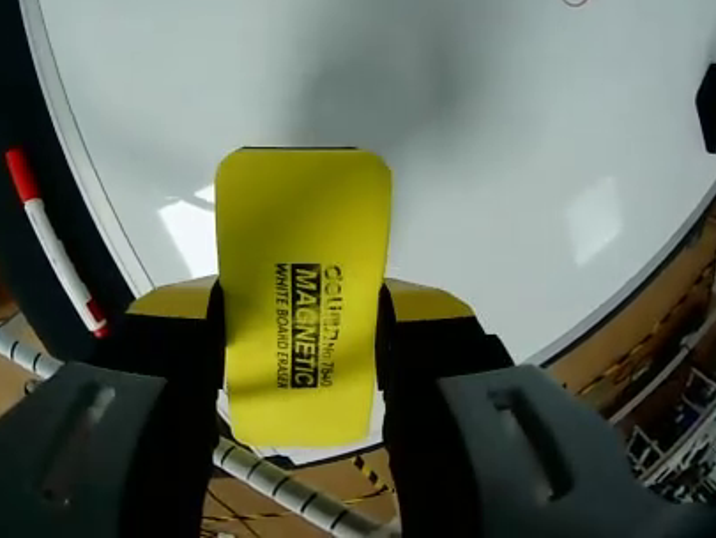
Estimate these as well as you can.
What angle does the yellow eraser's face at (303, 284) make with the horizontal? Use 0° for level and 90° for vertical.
9°
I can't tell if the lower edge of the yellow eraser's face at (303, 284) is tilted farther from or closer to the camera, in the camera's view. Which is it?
Farther
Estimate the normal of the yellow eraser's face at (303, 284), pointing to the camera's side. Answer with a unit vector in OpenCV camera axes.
(0.12, 0.28, -0.95)
